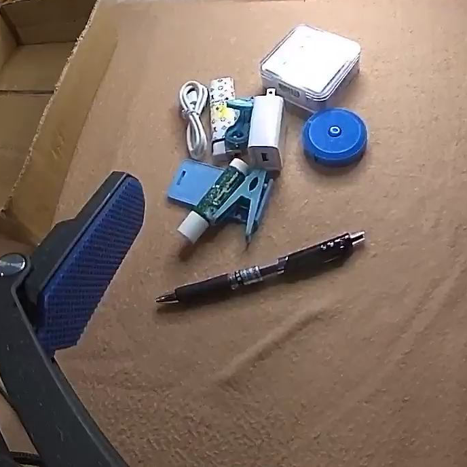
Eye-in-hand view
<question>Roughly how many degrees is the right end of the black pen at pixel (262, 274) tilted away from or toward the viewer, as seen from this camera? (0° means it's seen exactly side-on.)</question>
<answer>3 degrees toward the viewer.</answer>
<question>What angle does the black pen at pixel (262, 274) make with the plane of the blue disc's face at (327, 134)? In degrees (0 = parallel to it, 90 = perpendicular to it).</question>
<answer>3 degrees.</answer>
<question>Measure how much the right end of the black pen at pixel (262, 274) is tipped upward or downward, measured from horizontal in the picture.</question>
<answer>16 degrees upward.</answer>
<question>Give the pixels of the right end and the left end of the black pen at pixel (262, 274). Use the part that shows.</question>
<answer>(366, 238) and (156, 300)</answer>
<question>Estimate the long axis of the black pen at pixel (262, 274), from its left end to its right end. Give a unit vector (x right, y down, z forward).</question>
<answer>[0.95, -0.29, -0.09]</answer>
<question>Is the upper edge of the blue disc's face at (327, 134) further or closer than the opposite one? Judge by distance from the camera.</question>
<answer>Further.</answer>
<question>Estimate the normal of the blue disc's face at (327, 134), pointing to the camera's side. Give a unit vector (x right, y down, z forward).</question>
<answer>[-0.24, -0.34, -0.91]</answer>
